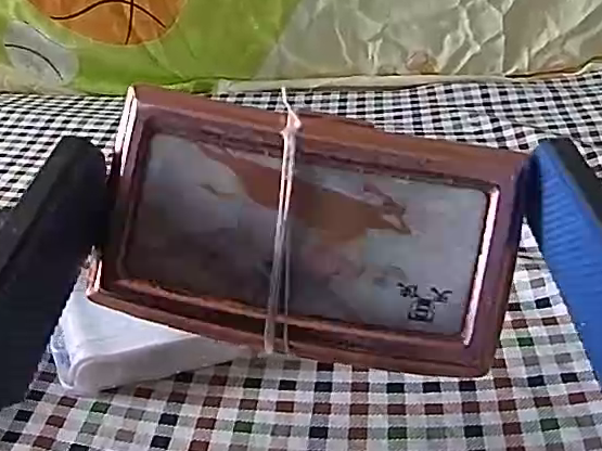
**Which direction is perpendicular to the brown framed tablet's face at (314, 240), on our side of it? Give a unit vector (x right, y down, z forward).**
x=-0.03, y=0.07, z=-1.00

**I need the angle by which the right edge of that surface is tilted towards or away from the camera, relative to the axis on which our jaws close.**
1° towards

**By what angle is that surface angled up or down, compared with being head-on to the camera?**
5° down

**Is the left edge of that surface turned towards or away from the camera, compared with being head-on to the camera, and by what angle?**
1° away

